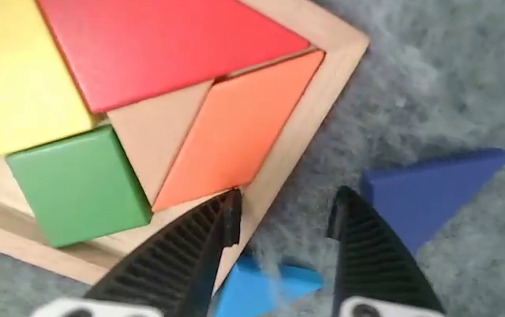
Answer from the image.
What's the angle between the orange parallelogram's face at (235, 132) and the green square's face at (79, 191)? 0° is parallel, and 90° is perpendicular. 2°.
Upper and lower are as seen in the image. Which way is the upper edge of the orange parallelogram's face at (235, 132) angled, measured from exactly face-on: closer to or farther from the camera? Closer to the camera.
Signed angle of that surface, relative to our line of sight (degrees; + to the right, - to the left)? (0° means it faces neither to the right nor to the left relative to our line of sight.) -3
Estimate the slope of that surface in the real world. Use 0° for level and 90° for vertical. 2°.
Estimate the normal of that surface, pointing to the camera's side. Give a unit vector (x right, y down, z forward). [-0.01, 0.43, -0.90]
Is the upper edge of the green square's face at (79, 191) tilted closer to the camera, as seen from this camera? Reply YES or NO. YES
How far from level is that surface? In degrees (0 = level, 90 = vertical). 0°.
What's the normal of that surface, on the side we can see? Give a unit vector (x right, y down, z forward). [0.01, 0.39, -0.92]
